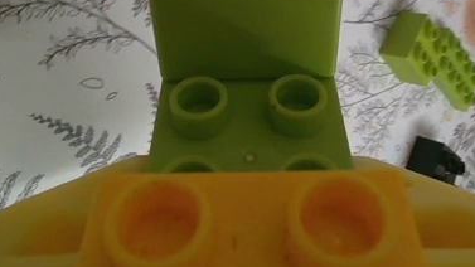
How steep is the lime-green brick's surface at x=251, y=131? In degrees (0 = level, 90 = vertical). 68°.
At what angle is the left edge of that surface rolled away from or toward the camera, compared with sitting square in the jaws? Away by 2°.
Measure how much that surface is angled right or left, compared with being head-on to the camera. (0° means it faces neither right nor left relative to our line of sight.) Left by 3°.
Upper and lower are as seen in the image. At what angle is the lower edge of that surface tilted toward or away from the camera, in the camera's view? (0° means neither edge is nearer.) Toward by 39°.
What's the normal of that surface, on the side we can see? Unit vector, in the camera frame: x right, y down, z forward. (-0.06, -0.62, -0.78)
